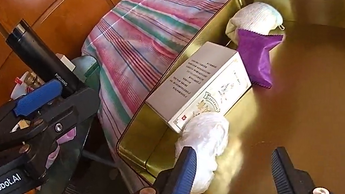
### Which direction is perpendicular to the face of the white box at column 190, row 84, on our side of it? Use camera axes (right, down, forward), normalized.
(-0.49, -0.59, -0.64)

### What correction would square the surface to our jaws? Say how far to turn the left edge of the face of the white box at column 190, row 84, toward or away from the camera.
Turn it toward the camera by 17 degrees

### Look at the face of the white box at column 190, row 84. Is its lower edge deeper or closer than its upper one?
Closer

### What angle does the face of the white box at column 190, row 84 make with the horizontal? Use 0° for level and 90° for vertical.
2 degrees

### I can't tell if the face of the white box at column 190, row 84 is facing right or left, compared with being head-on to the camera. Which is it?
Left

